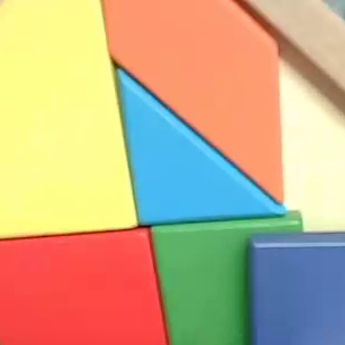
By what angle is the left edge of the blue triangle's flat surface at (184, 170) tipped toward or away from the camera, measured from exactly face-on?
away by 9°

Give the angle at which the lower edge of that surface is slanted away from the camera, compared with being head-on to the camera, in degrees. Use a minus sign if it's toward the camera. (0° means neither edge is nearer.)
7

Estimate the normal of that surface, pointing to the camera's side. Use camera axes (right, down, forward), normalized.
[-0.18, 0.12, -0.98]

